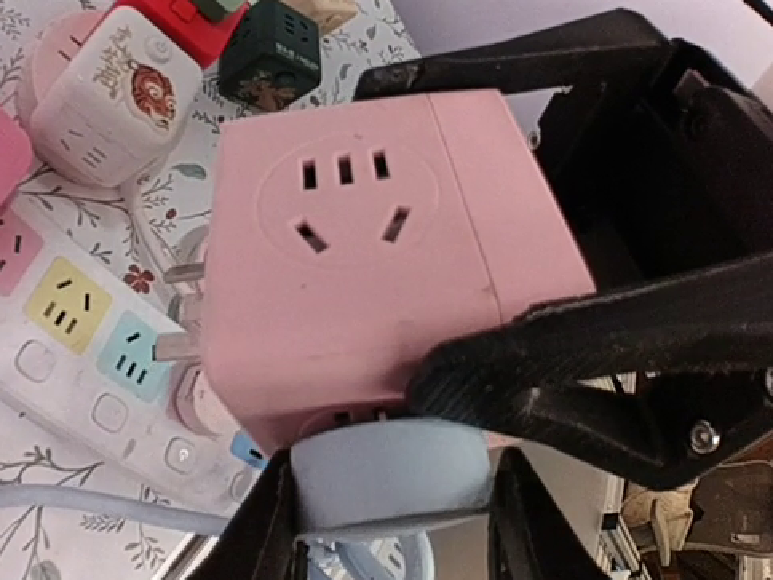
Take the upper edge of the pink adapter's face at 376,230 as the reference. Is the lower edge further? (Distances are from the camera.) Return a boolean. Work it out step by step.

Normal (right, down, forward): (-0.05, -0.57, -0.82)
Result: false

